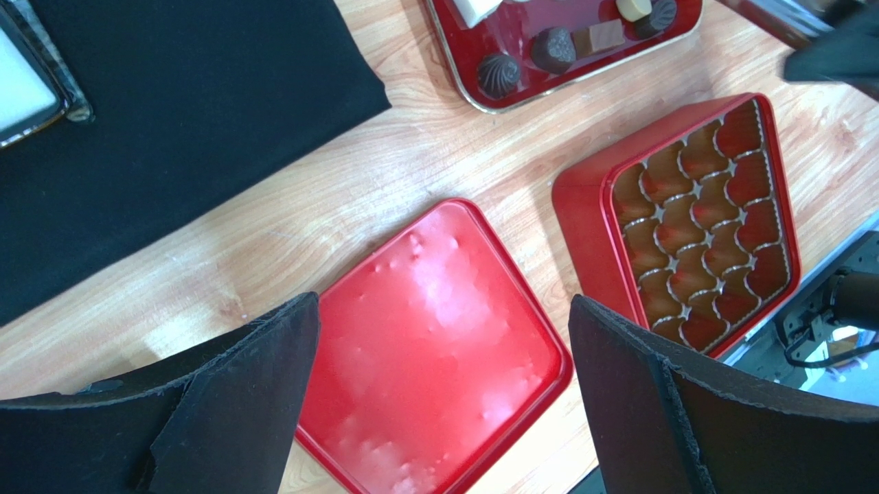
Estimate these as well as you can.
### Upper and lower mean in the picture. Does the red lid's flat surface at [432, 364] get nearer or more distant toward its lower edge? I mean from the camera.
More distant.

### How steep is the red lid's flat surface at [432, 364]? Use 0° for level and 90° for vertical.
0°.

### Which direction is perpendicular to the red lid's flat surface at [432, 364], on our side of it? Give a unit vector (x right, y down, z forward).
x=0.39, y=0.11, z=-0.91

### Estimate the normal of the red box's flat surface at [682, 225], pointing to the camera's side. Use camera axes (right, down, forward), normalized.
x=0.33, y=0.08, z=-0.94

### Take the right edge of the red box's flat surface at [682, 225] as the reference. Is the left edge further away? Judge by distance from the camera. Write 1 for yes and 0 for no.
0

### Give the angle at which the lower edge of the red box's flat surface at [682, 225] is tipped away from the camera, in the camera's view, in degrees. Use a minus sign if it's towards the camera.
4

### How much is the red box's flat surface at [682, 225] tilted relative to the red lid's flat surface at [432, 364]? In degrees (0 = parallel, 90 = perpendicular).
4°.

